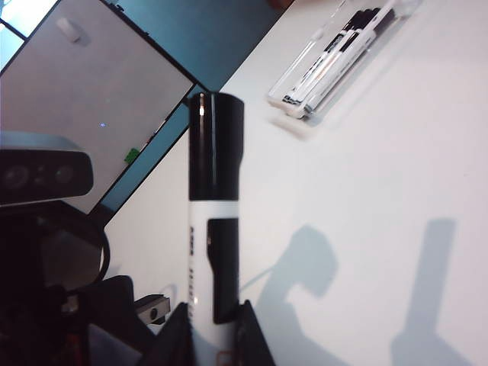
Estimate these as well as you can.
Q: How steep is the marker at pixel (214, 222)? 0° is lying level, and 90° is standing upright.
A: 32°
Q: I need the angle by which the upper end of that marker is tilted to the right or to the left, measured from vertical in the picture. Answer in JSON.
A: {"direction": "right", "degrees": 2}
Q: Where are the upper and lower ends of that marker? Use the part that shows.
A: (218, 93) and (209, 365)
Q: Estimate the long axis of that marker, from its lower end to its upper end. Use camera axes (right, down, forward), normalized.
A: x=0.03, y=-1.00, z=0.02
